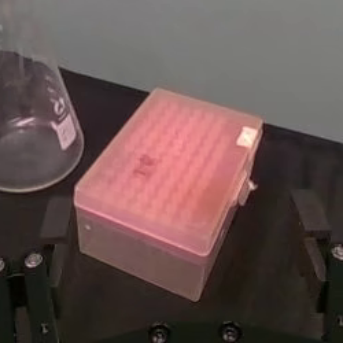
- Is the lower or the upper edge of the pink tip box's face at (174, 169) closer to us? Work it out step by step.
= Normal (right, down, forward): [0.08, -0.71, -0.70]
Result: lower
